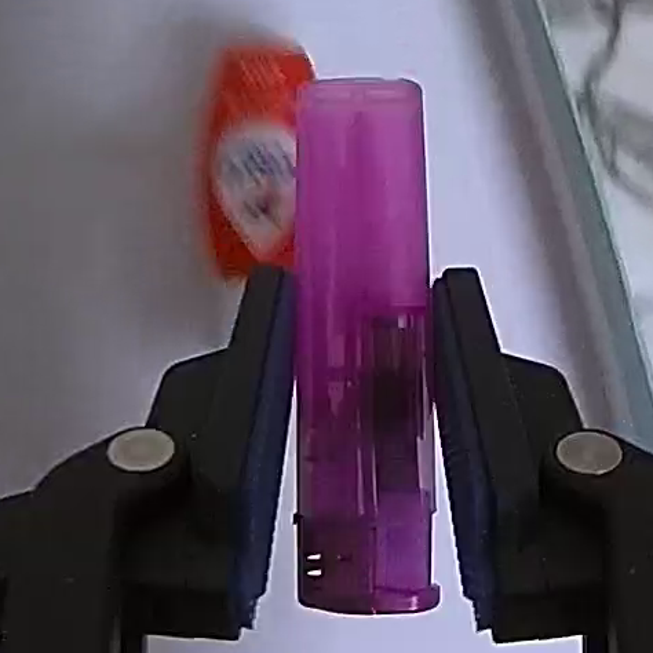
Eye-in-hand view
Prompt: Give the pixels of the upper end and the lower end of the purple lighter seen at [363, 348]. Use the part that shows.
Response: [352, 79] and [373, 613]

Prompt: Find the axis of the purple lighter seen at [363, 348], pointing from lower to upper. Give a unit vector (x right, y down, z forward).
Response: (-0.03, -1.00, 0.05)

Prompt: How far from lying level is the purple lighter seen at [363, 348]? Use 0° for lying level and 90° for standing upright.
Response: 1°

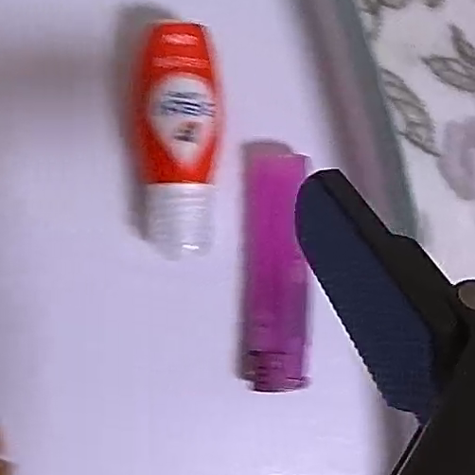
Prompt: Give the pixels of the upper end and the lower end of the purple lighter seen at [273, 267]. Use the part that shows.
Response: [268, 140] and [271, 392]

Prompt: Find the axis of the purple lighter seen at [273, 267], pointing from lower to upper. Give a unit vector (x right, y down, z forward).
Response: (-0.04, -0.99, 0.10)

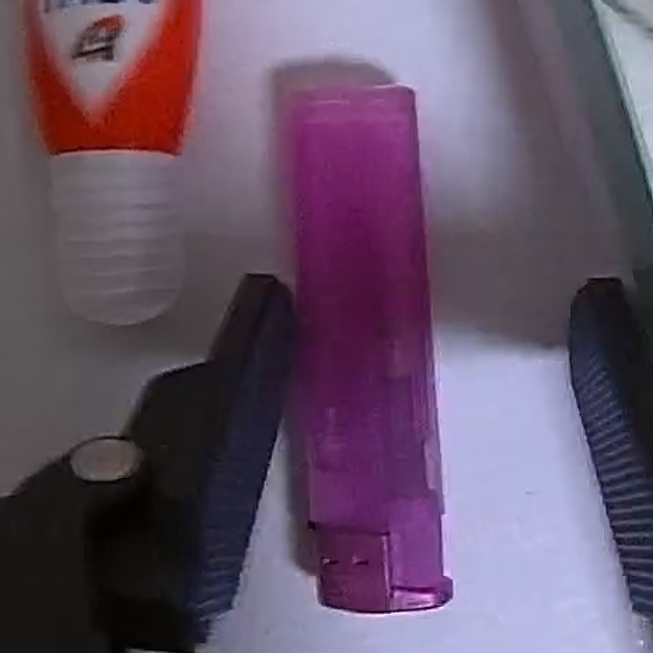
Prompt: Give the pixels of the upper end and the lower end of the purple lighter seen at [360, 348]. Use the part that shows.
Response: [344, 79] and [382, 614]

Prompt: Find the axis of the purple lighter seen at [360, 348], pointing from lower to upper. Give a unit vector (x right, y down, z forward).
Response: (-0.06, -1.00, -0.04)

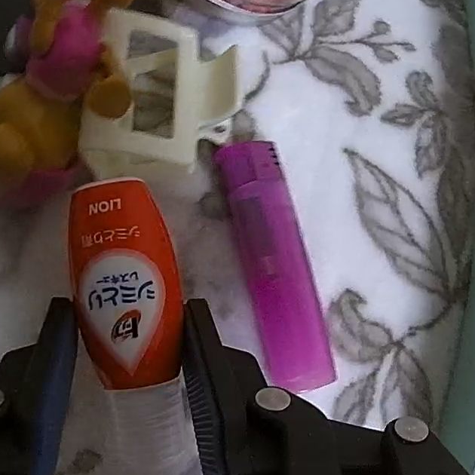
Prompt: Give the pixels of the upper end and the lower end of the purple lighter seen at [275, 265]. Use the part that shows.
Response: [240, 139] and [303, 393]

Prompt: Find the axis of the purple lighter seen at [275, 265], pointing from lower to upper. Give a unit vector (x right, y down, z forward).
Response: (-0.25, -0.96, 0.16)

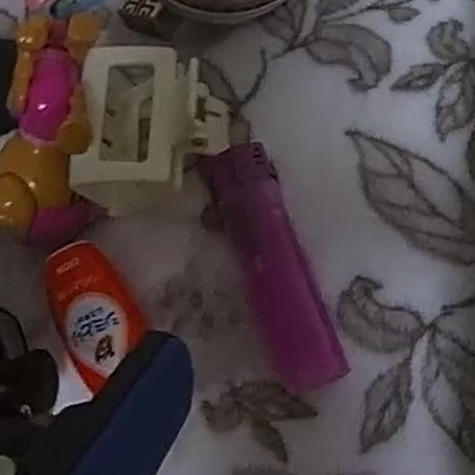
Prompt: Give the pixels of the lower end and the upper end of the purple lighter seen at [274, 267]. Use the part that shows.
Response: [322, 385] and [230, 147]

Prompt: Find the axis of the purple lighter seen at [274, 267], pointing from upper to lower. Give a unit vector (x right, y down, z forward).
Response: (0.31, 0.87, -0.37)

